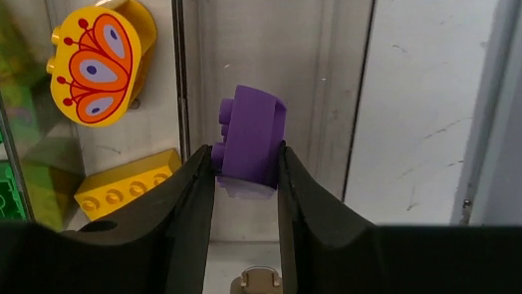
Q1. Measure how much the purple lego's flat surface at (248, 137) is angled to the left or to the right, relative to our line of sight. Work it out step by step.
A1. Normal (right, down, forward): x=0.20, y=-0.10, z=-0.97
Result: 10 degrees right

